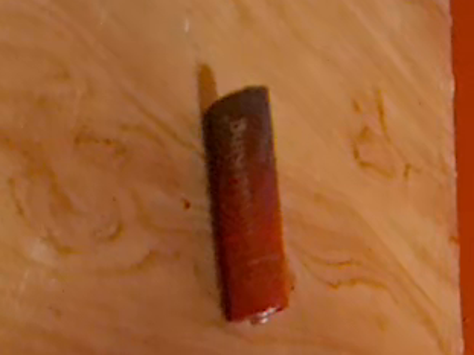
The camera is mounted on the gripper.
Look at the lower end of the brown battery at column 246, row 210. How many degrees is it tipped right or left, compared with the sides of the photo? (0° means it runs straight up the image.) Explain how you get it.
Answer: Ends: lower column 260, row 321; upper column 232, row 91
Result: right by 7°
